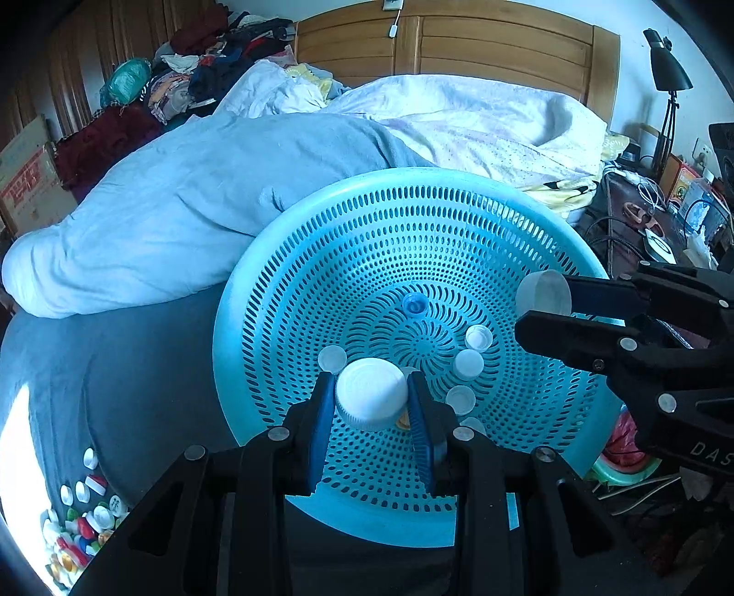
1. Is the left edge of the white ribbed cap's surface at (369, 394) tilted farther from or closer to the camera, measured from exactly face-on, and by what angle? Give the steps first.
Normal (right, down, forward): x=0.02, y=-0.64, z=-0.76
Result: 2 deg closer to the camera
